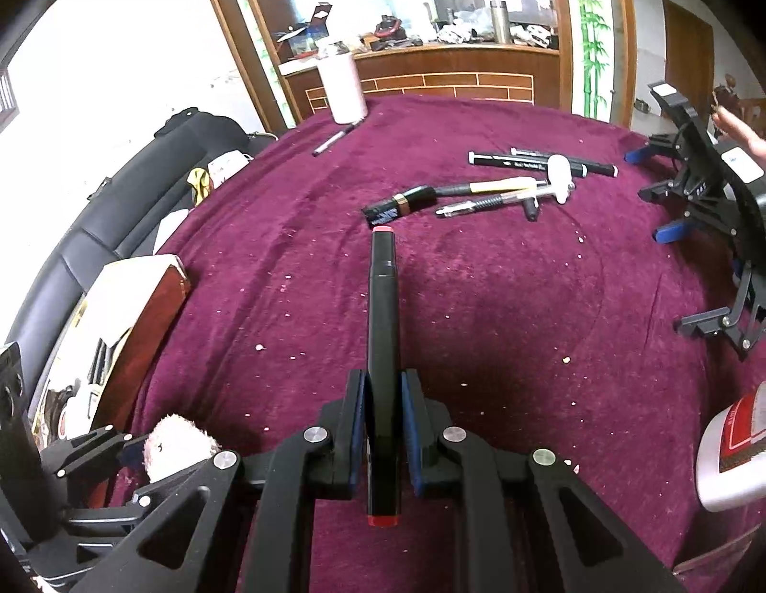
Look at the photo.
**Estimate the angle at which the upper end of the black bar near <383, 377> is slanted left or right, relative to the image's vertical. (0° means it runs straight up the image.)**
0 degrees.

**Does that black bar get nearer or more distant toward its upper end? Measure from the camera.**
More distant.

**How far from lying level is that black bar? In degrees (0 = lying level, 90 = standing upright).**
5 degrees.

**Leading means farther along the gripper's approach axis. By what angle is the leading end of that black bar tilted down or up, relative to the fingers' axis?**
Up by 44 degrees.

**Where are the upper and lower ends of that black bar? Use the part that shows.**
<382, 226> and <383, 525>

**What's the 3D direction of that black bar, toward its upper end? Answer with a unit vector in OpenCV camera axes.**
(0.00, -0.85, 0.53)

